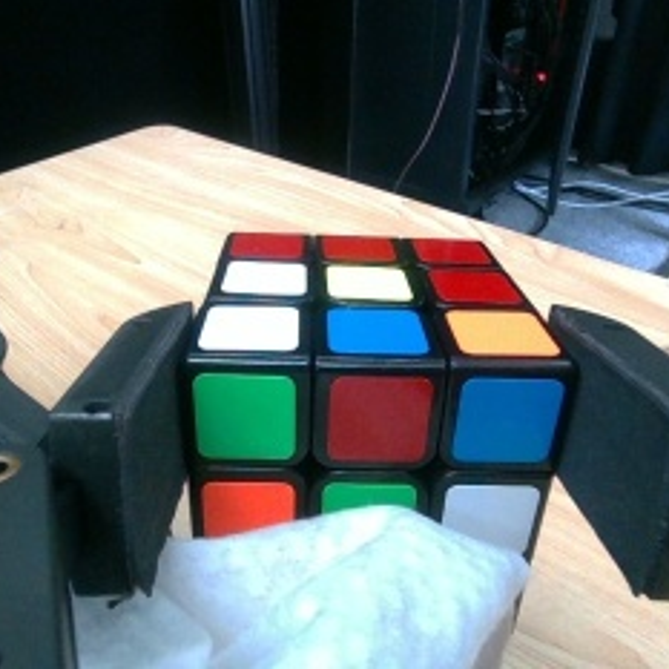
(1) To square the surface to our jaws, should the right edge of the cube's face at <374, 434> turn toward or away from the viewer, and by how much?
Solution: turn it 1 degree toward the viewer
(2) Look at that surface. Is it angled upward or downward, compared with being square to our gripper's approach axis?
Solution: downward
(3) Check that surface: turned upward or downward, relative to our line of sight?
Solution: downward
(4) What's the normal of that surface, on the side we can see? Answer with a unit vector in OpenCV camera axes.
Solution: (0.06, 0.48, -0.87)
